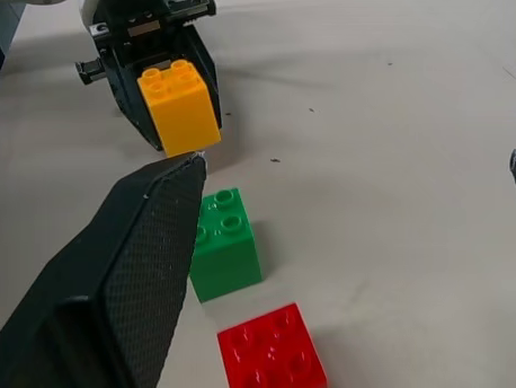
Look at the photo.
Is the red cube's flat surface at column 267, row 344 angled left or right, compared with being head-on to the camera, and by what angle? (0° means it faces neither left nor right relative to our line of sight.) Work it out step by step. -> Normal (right, down, forward): [-0.12, -0.62, -0.78]
Result: Left by 7°.
